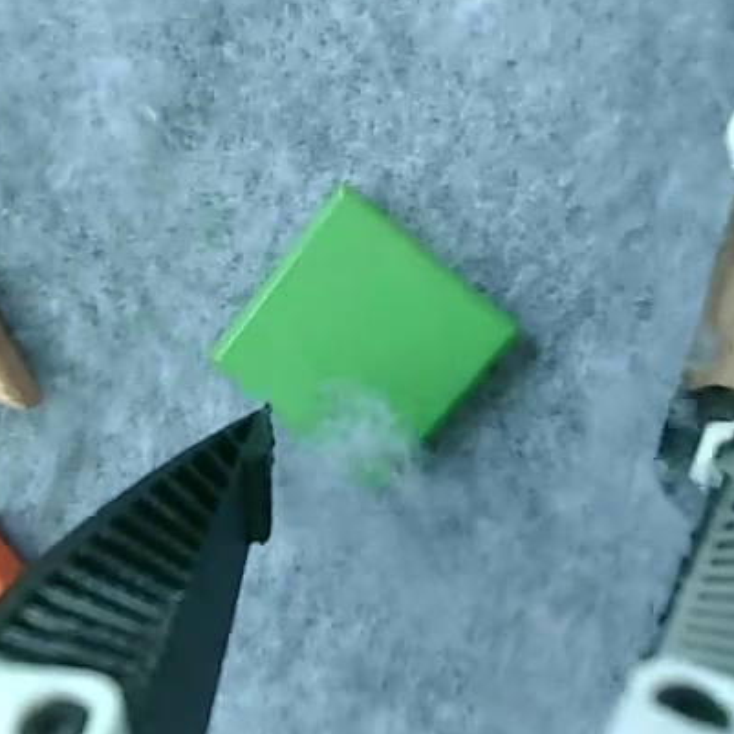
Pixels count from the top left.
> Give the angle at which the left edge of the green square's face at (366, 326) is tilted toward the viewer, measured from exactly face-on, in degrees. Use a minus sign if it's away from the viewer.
-2
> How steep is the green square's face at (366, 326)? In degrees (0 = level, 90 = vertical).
2°
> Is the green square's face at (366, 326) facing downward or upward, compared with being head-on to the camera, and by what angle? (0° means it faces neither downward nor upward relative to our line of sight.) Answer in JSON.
{"direction": "down", "degrees": 10}
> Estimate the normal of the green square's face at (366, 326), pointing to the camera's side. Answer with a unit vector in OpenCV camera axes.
x=-0.04, y=0.22, z=-0.98
